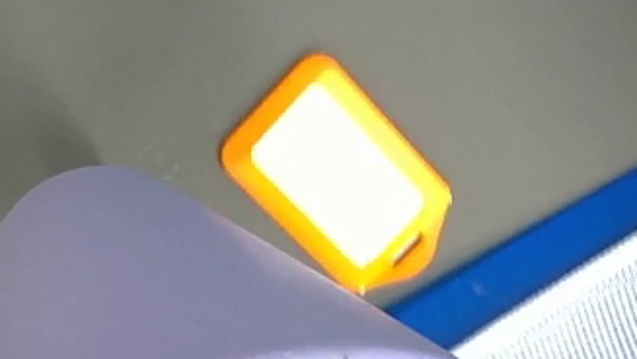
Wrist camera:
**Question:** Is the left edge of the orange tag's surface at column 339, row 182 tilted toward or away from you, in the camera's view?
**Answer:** Toward.

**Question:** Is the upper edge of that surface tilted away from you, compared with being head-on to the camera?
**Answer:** No.

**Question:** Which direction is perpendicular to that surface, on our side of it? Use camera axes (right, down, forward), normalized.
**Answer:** x=0.44, y=0.18, z=-0.88

